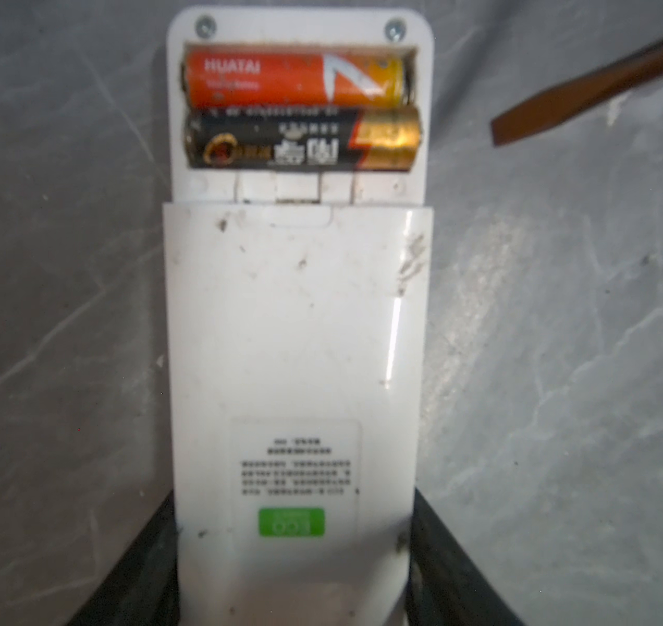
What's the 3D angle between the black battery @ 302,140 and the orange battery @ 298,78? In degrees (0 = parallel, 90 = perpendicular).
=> 2 degrees
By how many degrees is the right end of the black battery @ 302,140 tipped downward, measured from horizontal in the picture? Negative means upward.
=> 1
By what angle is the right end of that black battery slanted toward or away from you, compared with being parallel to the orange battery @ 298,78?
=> 2 degrees toward
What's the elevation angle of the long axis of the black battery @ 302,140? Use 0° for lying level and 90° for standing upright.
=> 1 degree
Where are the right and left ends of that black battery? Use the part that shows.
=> 420,141 and 184,138
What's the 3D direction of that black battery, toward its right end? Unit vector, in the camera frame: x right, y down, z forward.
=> (1.00, 0.02, 0.08)
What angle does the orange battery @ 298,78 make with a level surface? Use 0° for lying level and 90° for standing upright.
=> 2 degrees
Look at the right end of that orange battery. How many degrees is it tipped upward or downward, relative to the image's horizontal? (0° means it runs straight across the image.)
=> 2 degrees down
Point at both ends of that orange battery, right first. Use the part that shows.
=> 414,82 and 182,73
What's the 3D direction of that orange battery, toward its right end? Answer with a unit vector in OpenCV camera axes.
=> (0.99, 0.02, 0.12)
